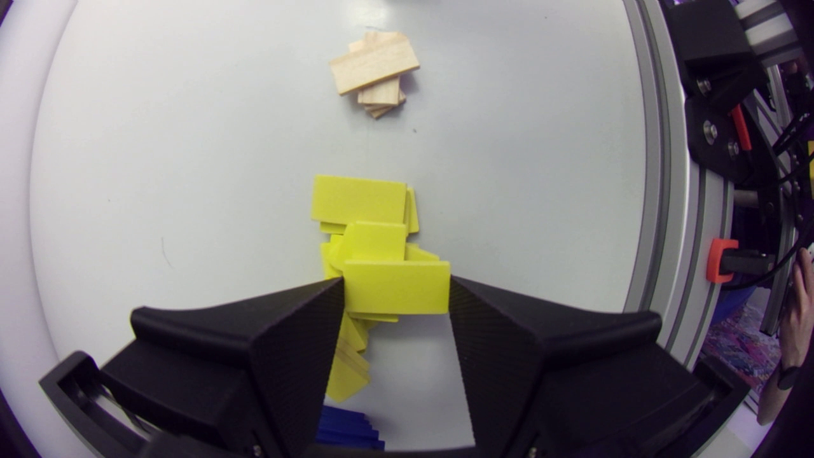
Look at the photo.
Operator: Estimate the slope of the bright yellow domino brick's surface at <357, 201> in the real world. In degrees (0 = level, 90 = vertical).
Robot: 3°.
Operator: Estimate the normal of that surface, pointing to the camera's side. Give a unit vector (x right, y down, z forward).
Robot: [-0.02, 0.08, -1.00]
